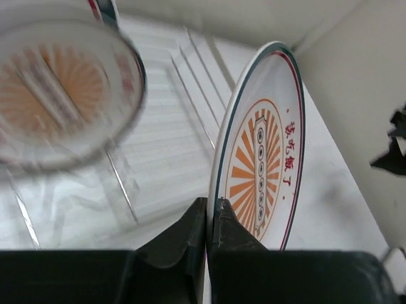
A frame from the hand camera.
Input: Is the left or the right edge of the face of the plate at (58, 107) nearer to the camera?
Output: left
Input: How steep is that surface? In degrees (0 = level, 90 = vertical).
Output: 66 deg
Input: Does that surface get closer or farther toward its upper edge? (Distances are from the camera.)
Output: closer
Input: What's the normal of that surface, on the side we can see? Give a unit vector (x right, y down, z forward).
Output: [0.61, 0.61, -0.50]
